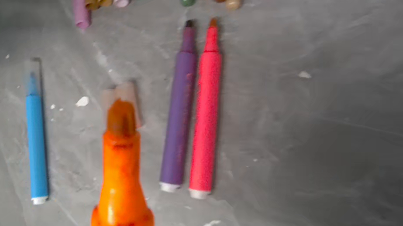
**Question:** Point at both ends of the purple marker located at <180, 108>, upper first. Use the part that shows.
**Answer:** <191, 20> and <170, 192>

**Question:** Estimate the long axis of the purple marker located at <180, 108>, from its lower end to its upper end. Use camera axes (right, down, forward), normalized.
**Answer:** (0.11, -0.98, 0.14)

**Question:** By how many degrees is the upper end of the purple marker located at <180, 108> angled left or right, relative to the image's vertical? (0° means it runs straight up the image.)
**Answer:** 7° right.

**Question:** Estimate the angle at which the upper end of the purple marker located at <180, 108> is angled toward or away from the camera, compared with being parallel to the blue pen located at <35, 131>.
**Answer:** 6° toward.

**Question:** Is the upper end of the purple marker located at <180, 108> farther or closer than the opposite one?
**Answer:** Farther.

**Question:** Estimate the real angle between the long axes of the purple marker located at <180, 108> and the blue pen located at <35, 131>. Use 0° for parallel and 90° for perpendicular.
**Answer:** 17°.

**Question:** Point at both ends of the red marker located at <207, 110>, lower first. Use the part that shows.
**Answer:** <200, 199> and <214, 18>

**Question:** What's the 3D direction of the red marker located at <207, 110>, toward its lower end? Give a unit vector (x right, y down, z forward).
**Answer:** (-0.08, 0.99, -0.15)

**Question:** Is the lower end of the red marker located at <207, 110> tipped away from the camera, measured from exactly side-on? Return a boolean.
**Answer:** False

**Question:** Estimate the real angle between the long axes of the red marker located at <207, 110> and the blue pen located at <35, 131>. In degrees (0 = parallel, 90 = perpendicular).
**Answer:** 15°.

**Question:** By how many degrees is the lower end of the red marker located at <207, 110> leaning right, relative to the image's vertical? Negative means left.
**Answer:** -5

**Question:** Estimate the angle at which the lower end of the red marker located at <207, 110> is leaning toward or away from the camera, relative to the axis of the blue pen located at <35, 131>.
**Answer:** 4° away.

